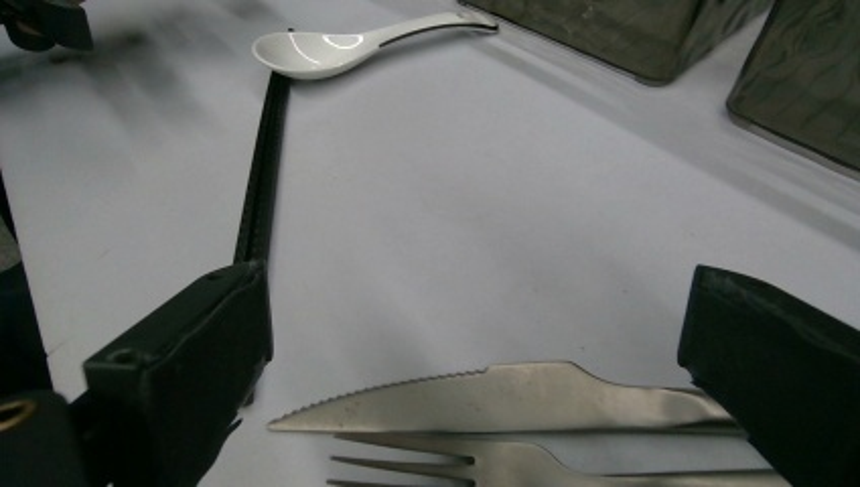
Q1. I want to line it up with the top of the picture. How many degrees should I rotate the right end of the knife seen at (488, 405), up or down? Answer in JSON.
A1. {"turn": "down", "degrees": 2}

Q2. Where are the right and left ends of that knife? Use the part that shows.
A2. (731, 397) and (270, 410)

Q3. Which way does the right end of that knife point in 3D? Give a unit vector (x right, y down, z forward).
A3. [0.99, -0.08, -0.14]

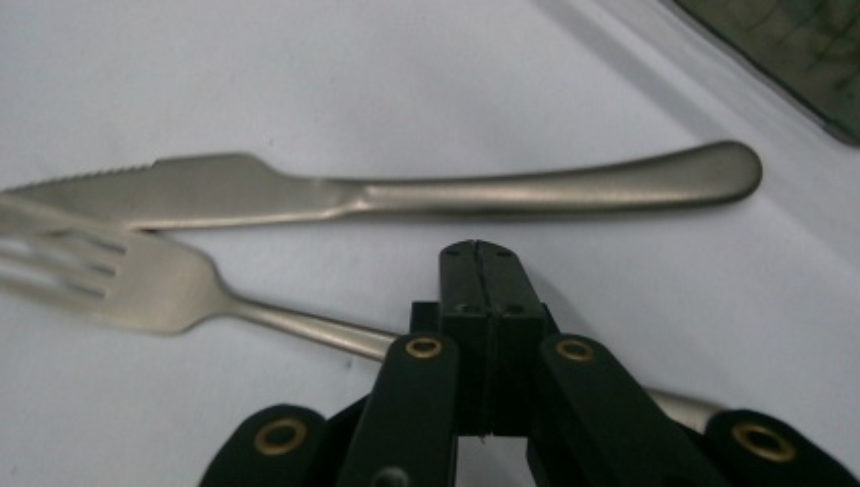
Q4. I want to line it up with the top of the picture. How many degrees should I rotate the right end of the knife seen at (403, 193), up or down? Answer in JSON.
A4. {"turn": "down", "degrees": 1}

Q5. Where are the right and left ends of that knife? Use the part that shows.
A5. (760, 190) and (10, 199)

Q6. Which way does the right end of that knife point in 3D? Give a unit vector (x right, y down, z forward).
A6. [1.00, -0.01, -0.01]

